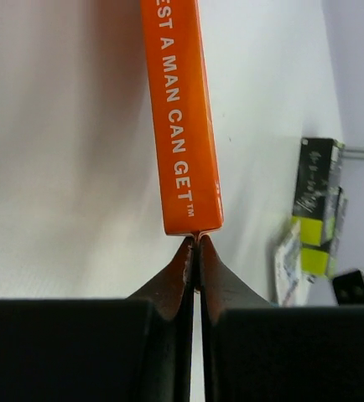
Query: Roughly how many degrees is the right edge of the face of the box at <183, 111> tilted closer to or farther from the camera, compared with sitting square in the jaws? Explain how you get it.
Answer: Normal (right, down, forward): x=-0.23, y=0.00, z=-0.97
Line between the fingertips: x=1.00, y=-0.01, z=-0.05
Result: 10 degrees closer to the camera
